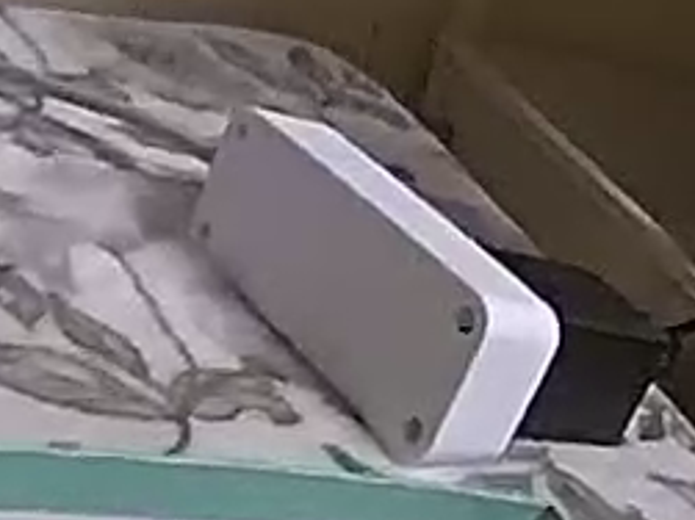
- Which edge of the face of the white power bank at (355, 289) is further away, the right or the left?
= the left edge
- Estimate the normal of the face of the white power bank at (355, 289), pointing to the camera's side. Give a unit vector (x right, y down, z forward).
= (-0.71, -0.10, -0.69)
